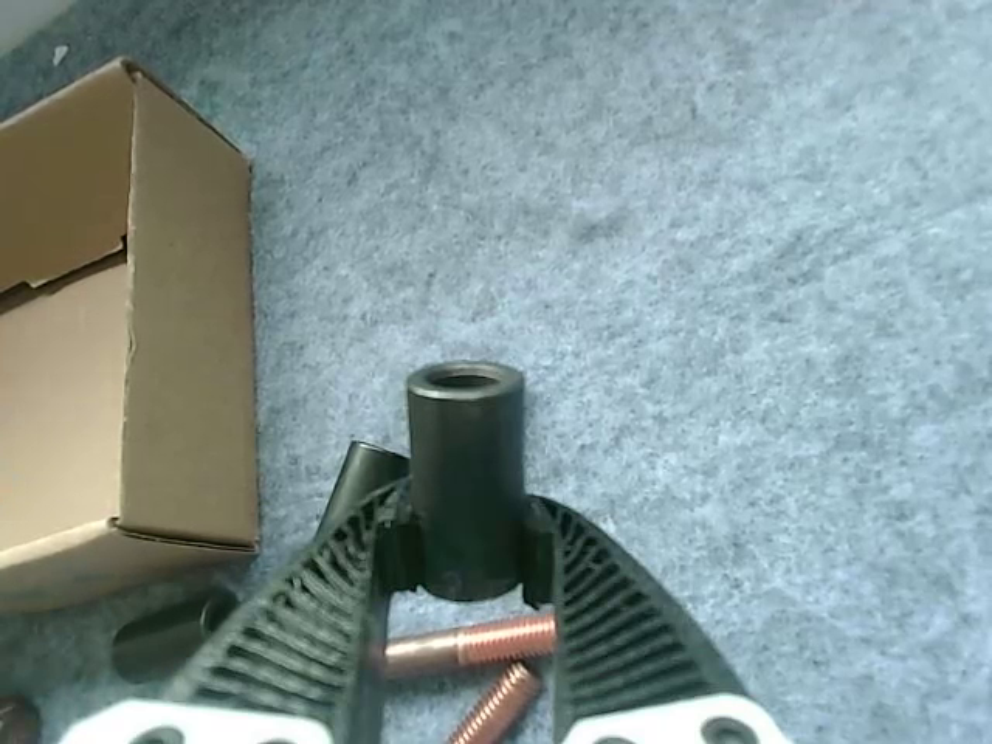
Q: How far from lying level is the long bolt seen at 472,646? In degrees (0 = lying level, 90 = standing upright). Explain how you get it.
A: Ends: right 556,632; left 385,661
Axis, left to right (right, down, forward): (0.94, -0.24, -0.24)
Up: (-0.39, -0.31, -0.87)
Result: 5 degrees
